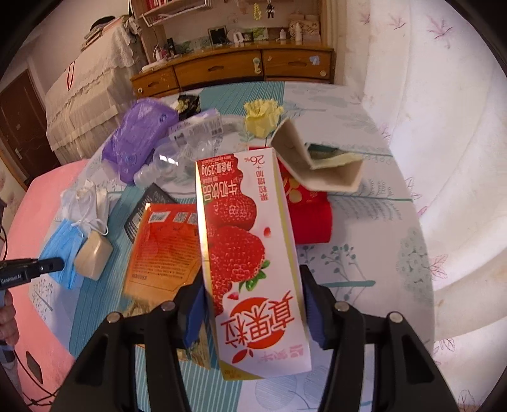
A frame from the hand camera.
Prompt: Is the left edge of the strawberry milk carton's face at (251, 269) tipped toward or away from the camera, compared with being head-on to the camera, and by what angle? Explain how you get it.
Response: Normal (right, down, forward): x=-0.07, y=-0.31, z=-0.95
Result: 4 degrees away from the camera.

